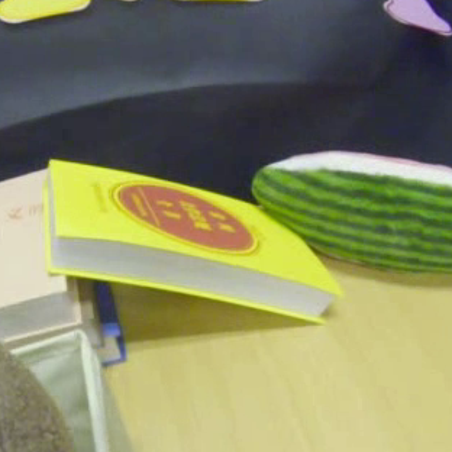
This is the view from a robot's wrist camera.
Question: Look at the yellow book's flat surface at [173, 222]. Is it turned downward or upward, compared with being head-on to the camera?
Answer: up

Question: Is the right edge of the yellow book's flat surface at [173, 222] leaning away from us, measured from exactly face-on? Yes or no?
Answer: yes

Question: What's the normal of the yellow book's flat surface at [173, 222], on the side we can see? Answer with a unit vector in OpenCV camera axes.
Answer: x=0.42, y=-0.83, z=-0.37

